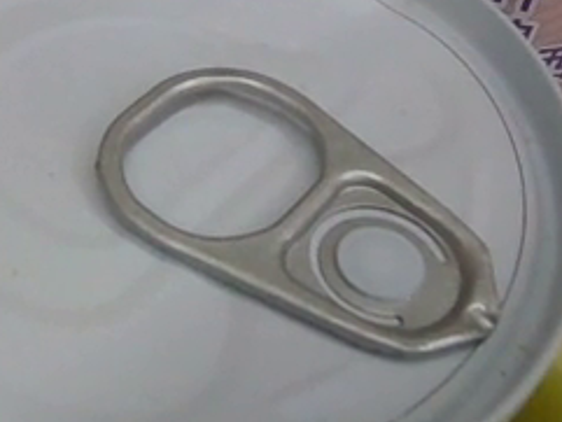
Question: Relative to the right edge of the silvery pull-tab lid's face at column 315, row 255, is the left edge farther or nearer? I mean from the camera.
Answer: Nearer

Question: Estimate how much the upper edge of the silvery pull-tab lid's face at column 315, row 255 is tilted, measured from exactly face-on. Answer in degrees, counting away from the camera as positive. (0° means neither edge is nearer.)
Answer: 40

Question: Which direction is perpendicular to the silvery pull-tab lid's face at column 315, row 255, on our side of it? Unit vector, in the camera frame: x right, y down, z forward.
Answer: (0.17, -0.66, -0.73)

